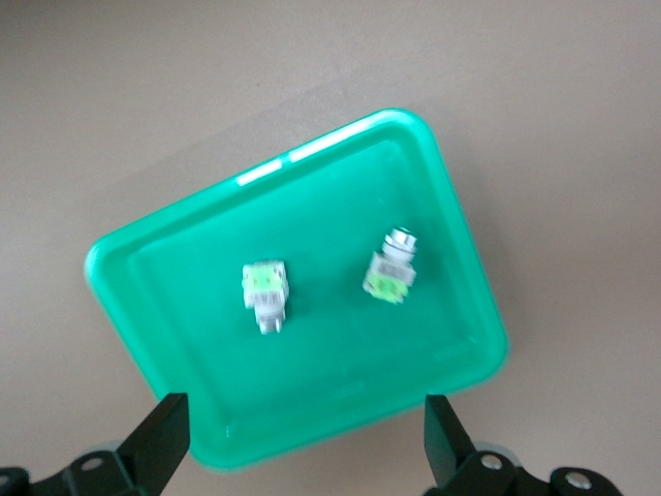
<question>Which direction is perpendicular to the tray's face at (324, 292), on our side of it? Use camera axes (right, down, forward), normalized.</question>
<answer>[-0.03, 0.24, -0.97]</answer>
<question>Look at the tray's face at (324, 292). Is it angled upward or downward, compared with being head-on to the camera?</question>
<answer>down</answer>
